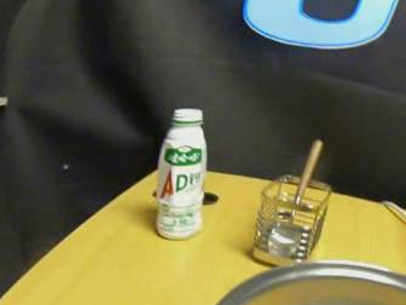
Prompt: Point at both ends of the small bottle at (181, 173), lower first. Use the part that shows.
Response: (179, 239) and (187, 109)

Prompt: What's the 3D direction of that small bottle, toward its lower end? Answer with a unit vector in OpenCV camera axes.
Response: (-0.04, 0.99, 0.13)

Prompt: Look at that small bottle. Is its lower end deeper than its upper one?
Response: yes

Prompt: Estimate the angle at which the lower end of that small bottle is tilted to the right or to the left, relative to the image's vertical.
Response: left by 4°

